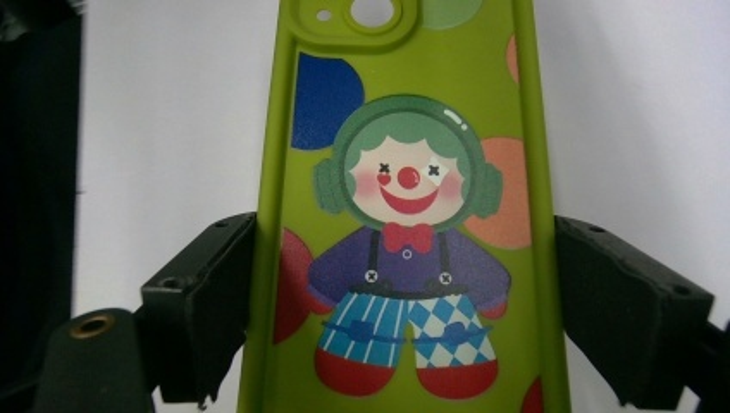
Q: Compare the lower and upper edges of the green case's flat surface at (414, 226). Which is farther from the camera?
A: Upper.
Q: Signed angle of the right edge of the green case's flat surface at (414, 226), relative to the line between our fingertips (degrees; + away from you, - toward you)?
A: 0
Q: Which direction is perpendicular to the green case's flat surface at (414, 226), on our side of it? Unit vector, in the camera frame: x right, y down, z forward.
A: [0.01, -0.27, -0.96]
